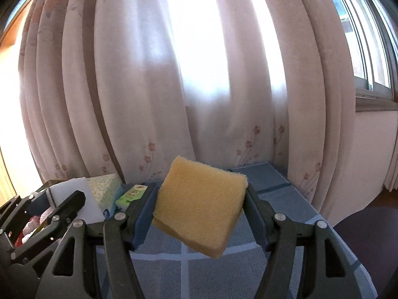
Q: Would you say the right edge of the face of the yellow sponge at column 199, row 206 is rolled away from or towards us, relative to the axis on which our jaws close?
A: Towards
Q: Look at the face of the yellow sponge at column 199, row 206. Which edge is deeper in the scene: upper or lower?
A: Upper
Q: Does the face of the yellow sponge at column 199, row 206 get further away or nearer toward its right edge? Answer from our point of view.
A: Nearer
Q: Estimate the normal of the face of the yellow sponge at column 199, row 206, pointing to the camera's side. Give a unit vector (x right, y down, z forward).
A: (-0.20, -0.63, -0.75)
